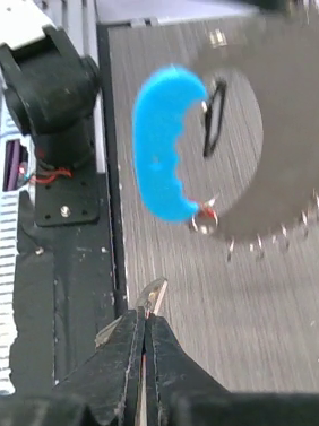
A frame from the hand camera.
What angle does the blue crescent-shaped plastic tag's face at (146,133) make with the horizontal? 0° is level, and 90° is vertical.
85 deg
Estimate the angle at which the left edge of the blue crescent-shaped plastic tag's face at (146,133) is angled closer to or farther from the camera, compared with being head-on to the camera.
3 deg closer
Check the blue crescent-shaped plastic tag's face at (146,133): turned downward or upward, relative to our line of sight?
down
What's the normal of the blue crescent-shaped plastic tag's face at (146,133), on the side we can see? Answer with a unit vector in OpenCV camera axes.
(0.05, 0.77, -0.63)
